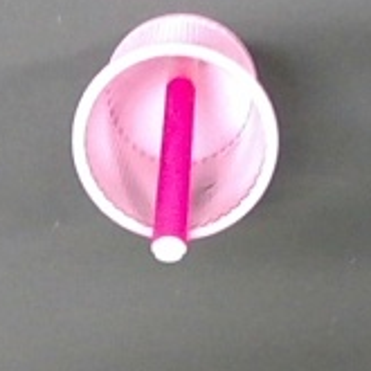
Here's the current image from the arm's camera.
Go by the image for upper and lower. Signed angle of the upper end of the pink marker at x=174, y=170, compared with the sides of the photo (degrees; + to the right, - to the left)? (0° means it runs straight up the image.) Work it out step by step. Ends: upper x=181, y=77; lower x=168, y=262
Result: 4
